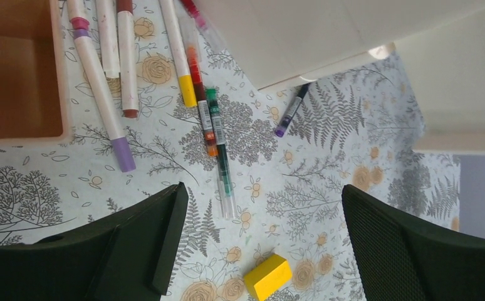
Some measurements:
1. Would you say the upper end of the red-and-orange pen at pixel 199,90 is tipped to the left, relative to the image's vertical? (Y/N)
Y
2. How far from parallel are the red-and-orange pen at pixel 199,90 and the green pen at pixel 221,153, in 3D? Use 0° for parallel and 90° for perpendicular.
3°
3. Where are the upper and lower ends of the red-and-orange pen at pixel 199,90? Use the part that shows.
185,16 and 213,156
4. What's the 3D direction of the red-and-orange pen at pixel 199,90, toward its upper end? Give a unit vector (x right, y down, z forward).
(-0.18, -0.98, -0.12)
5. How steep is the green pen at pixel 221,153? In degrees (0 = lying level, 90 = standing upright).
2°
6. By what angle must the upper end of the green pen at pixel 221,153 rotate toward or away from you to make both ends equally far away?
Turn it 7° away from me
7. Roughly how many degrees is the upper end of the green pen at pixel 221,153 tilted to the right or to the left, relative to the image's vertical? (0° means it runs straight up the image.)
8° left
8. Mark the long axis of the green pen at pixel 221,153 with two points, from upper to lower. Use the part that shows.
212,88 and 230,219
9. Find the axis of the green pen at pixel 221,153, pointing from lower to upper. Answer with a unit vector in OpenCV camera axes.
(-0.13, -0.98, -0.12)
